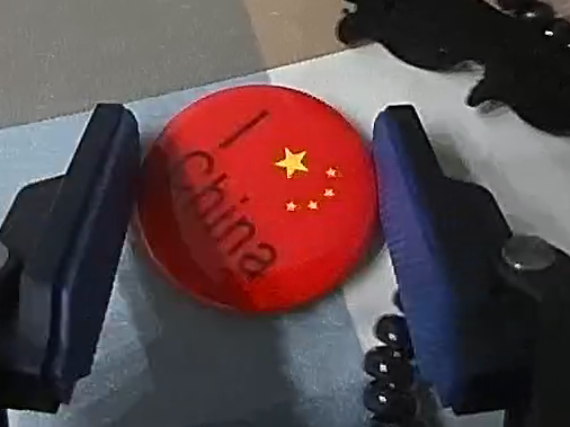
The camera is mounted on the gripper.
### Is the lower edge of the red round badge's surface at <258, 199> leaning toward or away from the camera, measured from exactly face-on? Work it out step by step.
Normal (right, down, forward): (-0.03, -0.21, -0.98)
Result: Toward.

